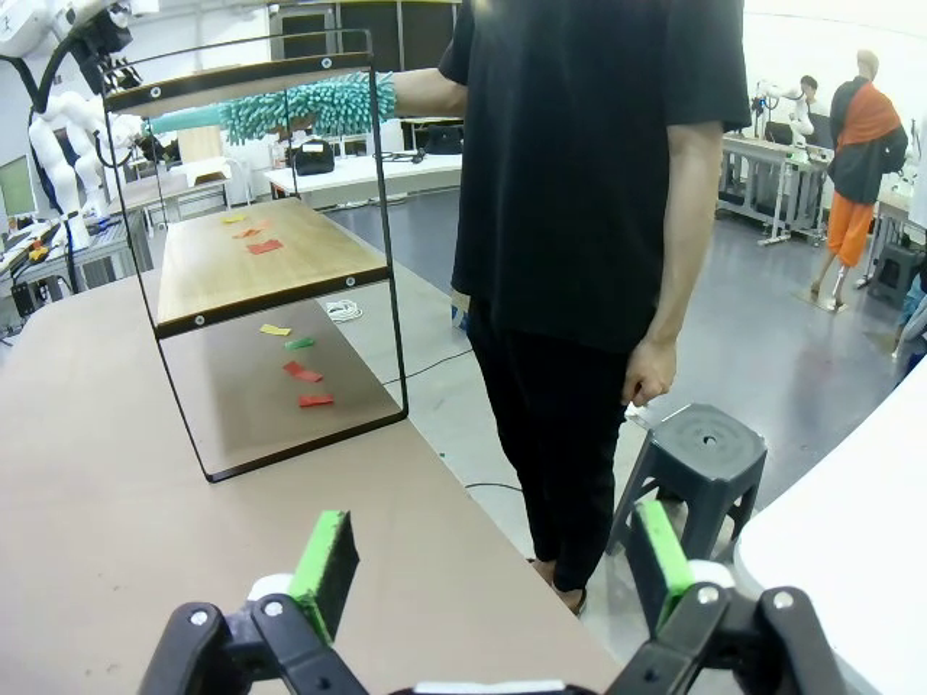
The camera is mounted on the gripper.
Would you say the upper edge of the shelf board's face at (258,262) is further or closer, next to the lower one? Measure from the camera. further
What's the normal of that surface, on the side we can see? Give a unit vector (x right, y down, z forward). (-0.03, -0.88, -0.48)
